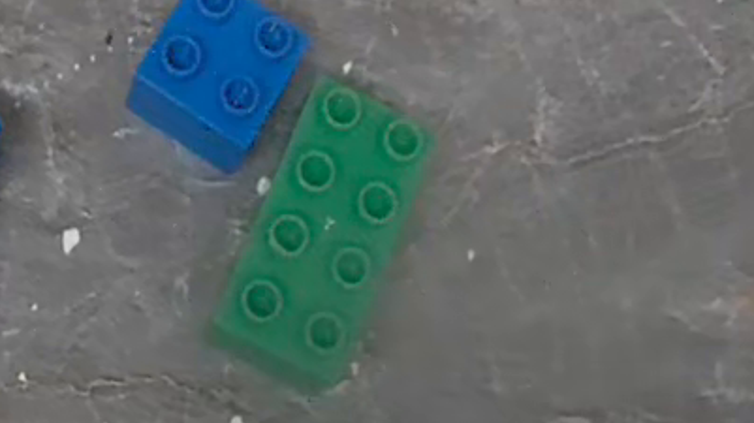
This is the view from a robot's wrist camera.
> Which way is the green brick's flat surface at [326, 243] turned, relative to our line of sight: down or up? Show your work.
Normal (right, down, forward): x=0.21, y=-0.30, z=-0.93
Result: Up
